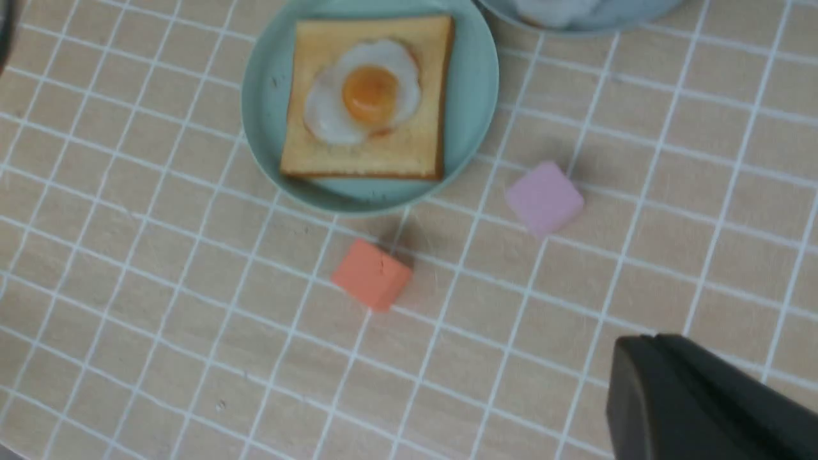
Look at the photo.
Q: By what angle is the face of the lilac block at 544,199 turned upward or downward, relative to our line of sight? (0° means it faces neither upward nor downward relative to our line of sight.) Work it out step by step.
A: Normal (right, down, forward): (-0.24, -0.19, -0.95)
Result: Upward by 14°.
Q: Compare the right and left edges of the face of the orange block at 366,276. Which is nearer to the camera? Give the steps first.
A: Normal (right, down, forward): (-0.23, -0.18, -0.96)
Result: The right edge.
